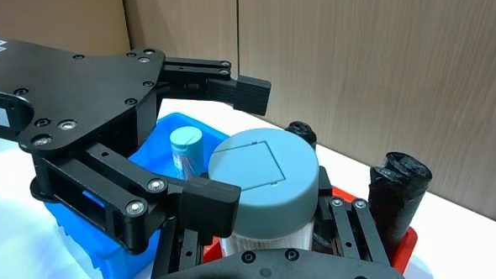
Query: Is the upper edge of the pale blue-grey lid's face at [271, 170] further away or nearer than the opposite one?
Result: Further away.
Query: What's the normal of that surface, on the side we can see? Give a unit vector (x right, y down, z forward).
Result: x=-0.03, y=-0.76, z=-0.65
